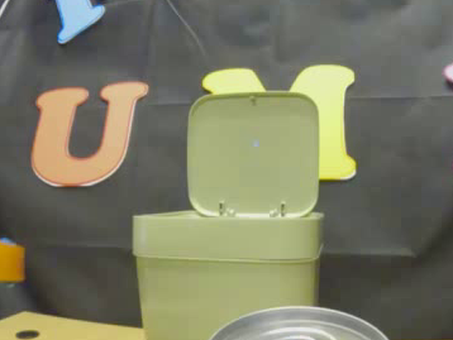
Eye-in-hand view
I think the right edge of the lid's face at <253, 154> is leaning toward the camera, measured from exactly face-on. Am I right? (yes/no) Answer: Yes
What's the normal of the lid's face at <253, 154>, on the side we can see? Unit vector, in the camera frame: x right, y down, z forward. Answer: (-0.23, 0.02, -0.97)
